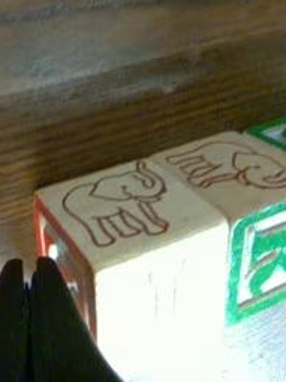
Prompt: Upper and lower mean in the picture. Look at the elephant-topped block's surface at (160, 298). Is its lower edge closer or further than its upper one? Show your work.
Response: Normal (right, down, forward): [0.54, 0.41, -0.73]
Result: Further

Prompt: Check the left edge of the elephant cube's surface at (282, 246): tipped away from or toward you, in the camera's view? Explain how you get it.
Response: Normal (right, down, forward): [0.56, 0.40, -0.72]
Result: Toward me

